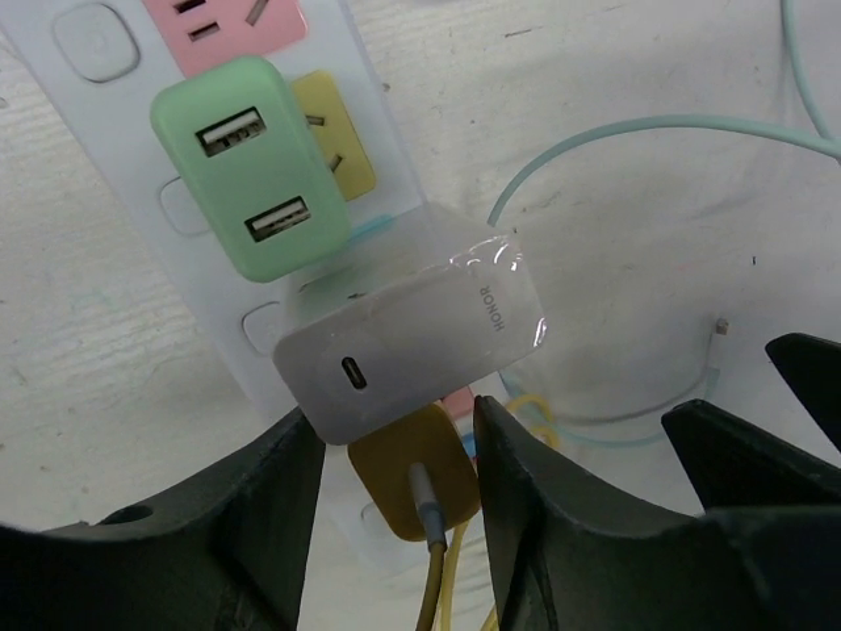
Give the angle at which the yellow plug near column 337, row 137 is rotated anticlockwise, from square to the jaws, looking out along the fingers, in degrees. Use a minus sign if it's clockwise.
24
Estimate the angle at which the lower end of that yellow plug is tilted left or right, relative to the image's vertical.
Right by 25 degrees
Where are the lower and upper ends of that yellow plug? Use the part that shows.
column 363, row 194 and column 308, row 74
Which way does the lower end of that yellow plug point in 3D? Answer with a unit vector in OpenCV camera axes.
x=0.38, y=0.83, z=0.40
